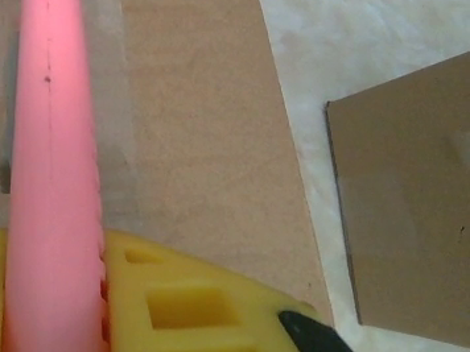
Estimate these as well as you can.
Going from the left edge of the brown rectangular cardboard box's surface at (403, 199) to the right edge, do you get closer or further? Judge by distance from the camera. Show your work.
Normal (right, down, forward): [-0.89, 0.00, -0.45]
Result: closer
